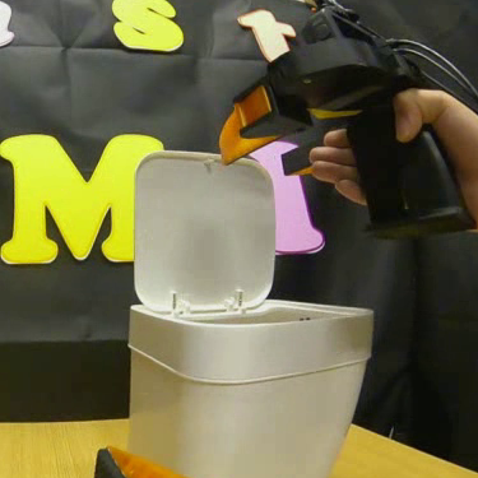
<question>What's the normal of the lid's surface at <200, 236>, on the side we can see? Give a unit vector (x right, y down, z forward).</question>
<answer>x=0.52, y=-0.03, z=-0.85</answer>
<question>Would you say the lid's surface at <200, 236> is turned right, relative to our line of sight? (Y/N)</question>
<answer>Y</answer>
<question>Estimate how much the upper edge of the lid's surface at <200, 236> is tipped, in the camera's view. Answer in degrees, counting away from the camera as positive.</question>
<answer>3</answer>
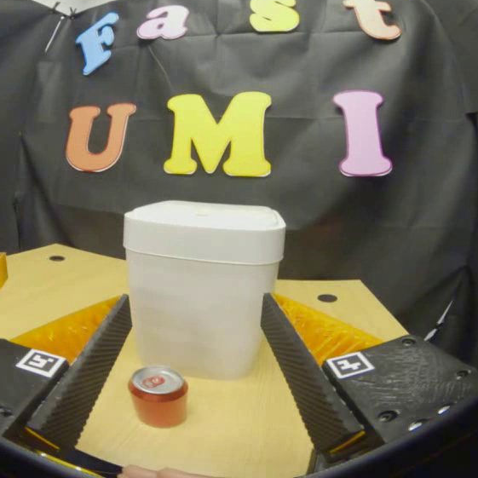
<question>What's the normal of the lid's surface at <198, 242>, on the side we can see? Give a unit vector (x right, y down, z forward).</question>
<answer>x=-0.05, y=0.23, z=-0.97</answer>
